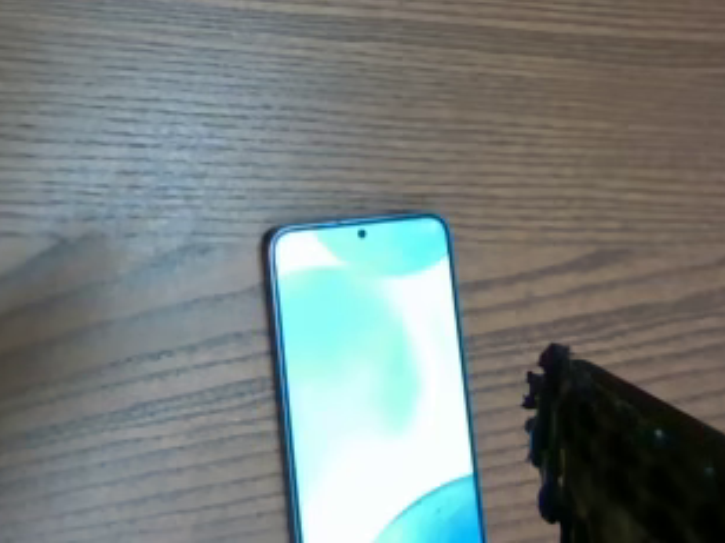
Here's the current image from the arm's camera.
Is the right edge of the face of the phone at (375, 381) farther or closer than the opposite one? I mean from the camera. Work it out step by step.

Normal (right, down, forward): (0.42, 0.08, -0.90)
Result: Farther.

